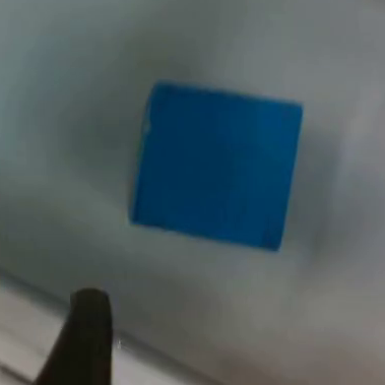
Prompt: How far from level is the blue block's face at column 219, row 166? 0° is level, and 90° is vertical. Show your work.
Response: Normal (right, down, forward): x=0.13, y=-0.04, z=-0.99
Up: x=0.18, y=-0.05, z=-0.98
Result: 3°

